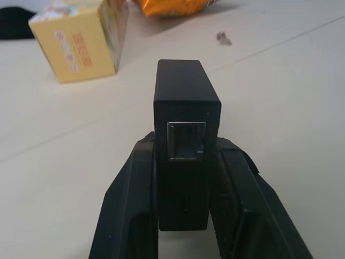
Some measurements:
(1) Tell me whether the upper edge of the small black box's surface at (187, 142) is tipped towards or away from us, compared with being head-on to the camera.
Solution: towards
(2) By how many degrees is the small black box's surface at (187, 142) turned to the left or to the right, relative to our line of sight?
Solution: right by 5°
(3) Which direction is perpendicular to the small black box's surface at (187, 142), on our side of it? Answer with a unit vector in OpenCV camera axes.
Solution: [0.02, 0.28, -0.96]
